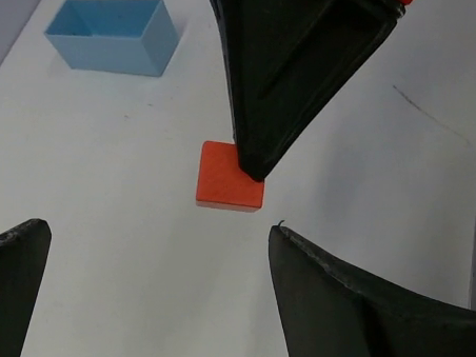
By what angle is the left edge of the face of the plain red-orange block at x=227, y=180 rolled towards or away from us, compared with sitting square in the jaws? away from us by 3 degrees
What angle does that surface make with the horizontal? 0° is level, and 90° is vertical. 24 degrees
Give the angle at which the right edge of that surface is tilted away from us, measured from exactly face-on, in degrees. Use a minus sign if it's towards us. 4
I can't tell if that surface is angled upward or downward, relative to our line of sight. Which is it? upward
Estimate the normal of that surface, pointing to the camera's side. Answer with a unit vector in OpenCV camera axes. (0.09, -0.17, -0.98)
